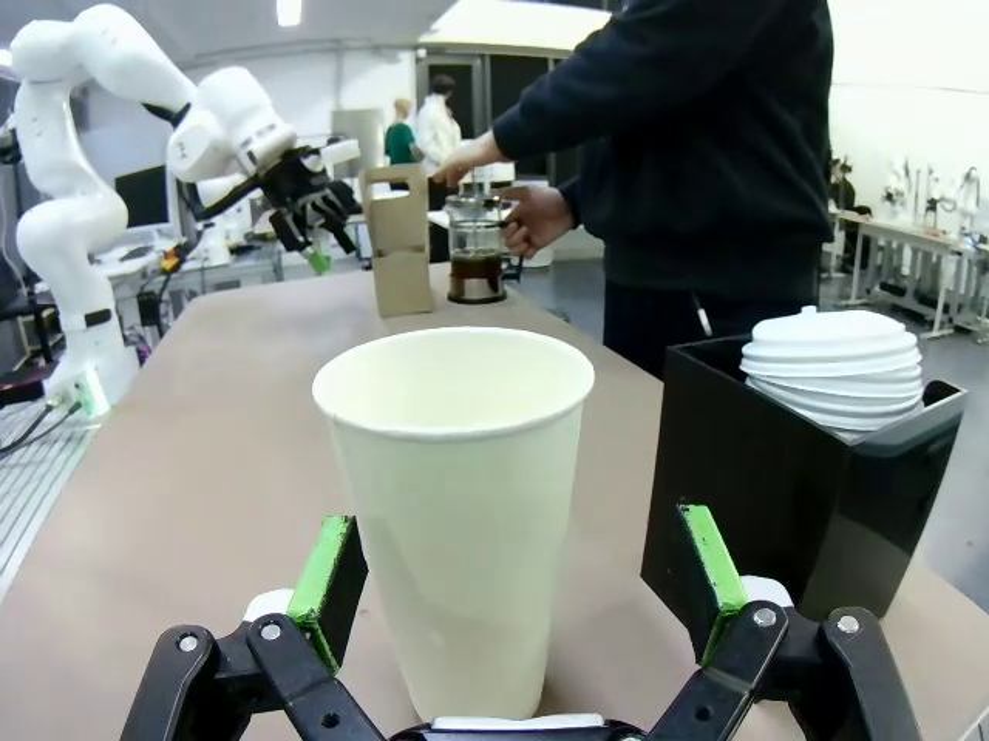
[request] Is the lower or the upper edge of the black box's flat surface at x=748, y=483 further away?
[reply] lower
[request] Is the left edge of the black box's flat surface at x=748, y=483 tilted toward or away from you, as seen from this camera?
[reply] away
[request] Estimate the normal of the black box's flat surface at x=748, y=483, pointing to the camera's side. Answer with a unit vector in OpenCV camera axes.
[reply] x=-0.94, y=0.17, z=-0.31
